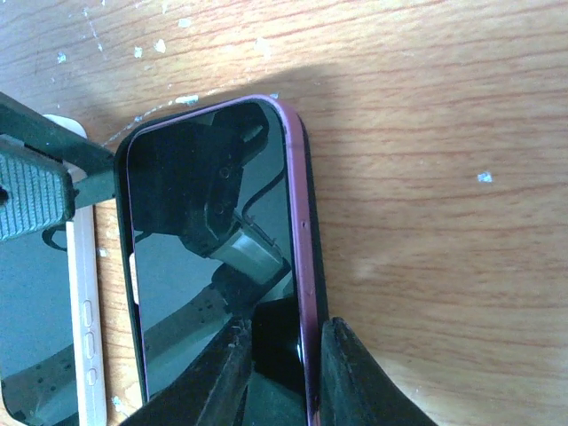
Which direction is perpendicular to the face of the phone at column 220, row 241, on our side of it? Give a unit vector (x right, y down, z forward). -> [-0.45, 0.06, -0.89]
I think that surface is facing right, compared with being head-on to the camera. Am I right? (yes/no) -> no
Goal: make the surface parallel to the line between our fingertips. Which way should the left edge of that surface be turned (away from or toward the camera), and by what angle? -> turn it toward the camera by 25 degrees
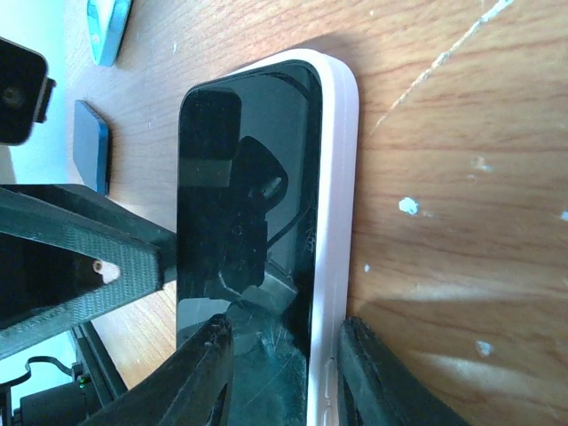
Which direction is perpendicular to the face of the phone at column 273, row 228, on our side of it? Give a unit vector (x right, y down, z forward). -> [-0.70, 0.06, -0.71]
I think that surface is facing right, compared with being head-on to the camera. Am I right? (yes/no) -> no
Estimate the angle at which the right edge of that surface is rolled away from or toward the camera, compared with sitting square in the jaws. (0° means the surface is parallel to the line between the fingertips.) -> toward by 43 degrees
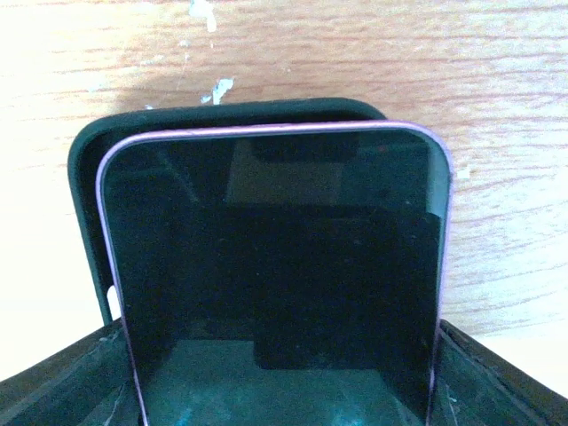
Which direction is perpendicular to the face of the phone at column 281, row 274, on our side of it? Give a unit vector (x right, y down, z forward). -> [0.01, 0.25, -0.97]
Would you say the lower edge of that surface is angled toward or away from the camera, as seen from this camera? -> away
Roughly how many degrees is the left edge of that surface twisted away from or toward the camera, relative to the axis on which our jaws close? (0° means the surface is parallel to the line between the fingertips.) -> toward by 1 degree
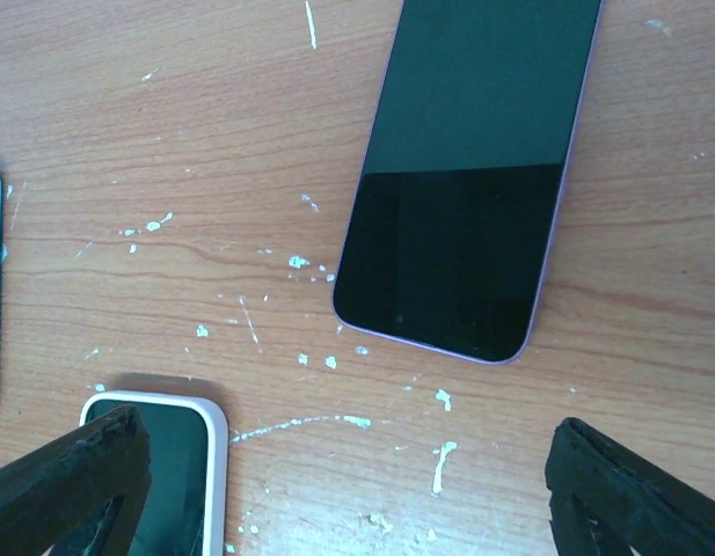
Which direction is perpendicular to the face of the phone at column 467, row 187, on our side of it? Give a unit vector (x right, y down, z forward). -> [-0.33, -0.12, -0.94]
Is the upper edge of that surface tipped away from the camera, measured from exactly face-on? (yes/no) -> yes
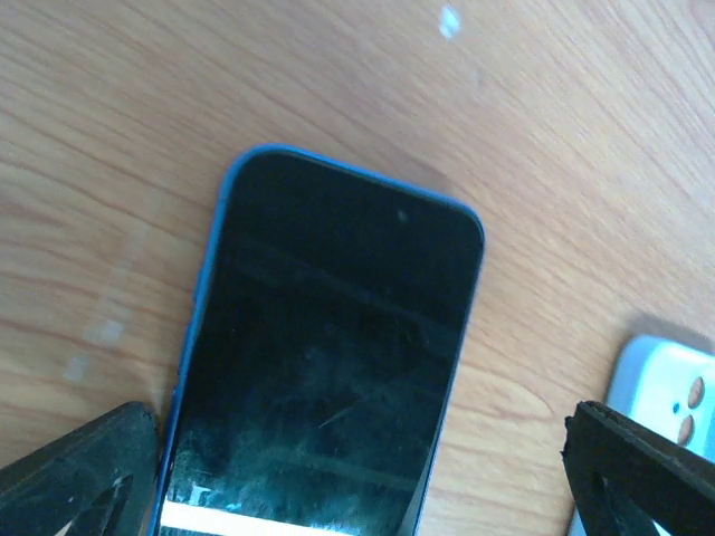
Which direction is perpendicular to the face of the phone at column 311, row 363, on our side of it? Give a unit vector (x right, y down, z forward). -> [0.40, 0.09, -0.91]
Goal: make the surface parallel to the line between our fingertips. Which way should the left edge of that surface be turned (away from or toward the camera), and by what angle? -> turn it away from the camera by 24 degrees
